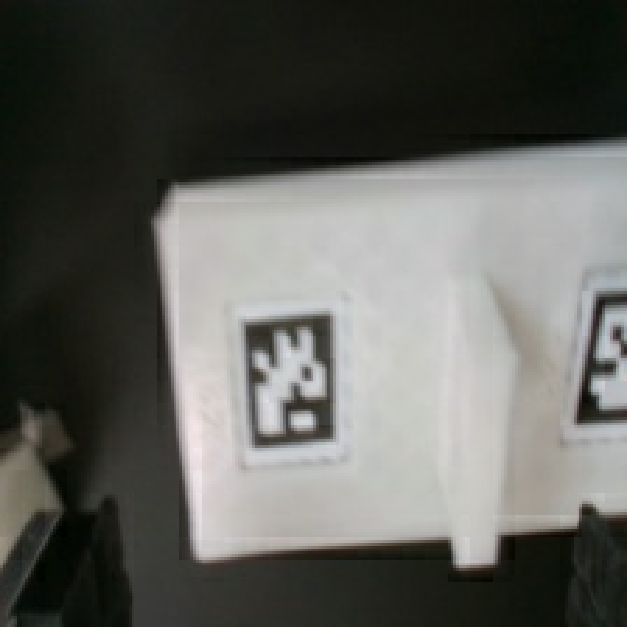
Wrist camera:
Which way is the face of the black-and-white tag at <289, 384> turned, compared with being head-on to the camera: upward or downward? downward
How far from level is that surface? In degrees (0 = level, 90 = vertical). 1 degree
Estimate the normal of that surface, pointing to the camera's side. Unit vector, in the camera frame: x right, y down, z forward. x=-0.01, y=0.45, z=-0.89
